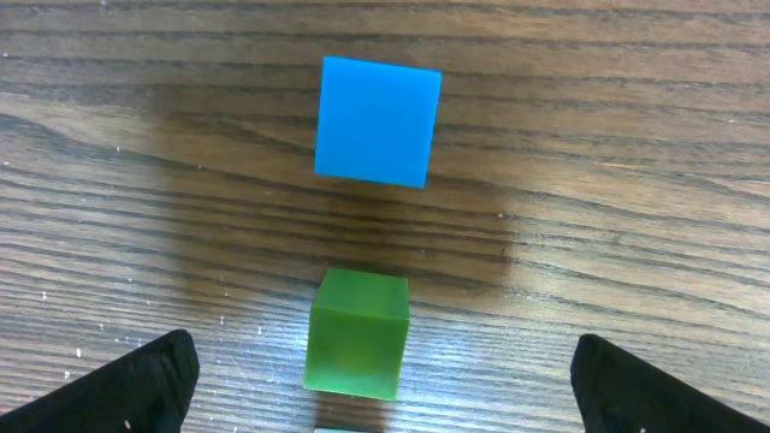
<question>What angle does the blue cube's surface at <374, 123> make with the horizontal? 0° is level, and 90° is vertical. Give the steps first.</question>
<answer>Normal (right, down, forward): [-0.01, 0.27, -0.96]
Up: [-0.01, 0.25, -0.97]
Result: 1 degree.</answer>
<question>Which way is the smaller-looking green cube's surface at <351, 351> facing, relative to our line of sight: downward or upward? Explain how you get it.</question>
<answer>Normal (right, down, forward): [0.01, 0.23, -0.97]
Result: Down.</answer>
